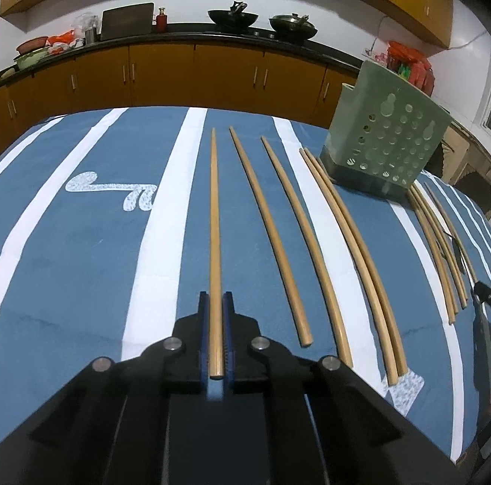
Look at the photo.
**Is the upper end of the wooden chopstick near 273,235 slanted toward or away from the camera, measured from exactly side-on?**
Away

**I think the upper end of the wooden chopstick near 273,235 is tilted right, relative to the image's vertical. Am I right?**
No

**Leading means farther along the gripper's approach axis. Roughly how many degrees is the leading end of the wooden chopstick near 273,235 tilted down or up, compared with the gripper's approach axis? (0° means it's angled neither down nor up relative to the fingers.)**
Up by 37°

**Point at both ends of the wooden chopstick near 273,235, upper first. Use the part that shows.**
230,126 and 307,346

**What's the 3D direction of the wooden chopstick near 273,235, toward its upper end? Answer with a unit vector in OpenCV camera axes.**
(-0.20, -0.79, 0.58)

